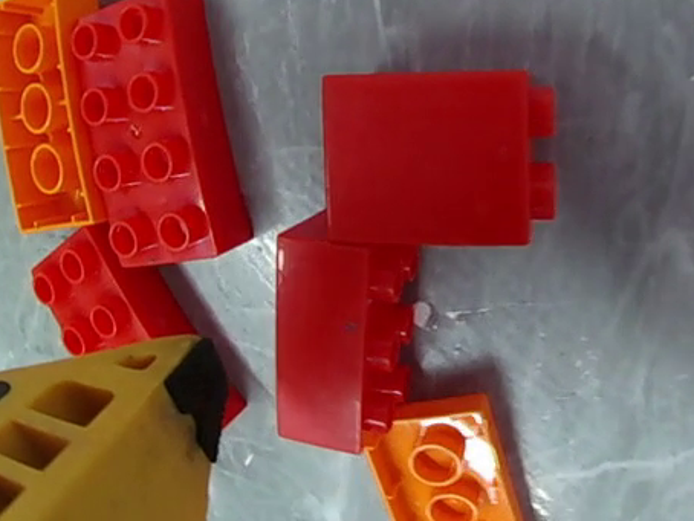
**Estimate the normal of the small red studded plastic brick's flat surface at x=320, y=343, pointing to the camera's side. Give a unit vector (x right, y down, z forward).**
(-0.32, 0.26, -0.91)

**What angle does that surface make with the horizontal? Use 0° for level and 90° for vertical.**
1 degree

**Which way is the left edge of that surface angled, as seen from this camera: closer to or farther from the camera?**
Farther

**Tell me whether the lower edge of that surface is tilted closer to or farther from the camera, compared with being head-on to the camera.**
Farther

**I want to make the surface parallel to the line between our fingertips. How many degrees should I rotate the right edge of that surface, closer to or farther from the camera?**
Turn it 8 degrees farther from the camera

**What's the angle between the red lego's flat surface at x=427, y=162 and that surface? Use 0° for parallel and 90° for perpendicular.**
1 degree

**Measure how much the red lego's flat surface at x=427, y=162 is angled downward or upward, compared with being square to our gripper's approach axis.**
30 degrees up

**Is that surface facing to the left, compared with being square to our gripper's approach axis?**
Yes

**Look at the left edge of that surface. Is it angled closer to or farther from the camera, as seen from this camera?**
Farther

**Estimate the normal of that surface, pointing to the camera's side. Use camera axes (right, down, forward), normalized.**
(-0.31, 0.26, -0.92)

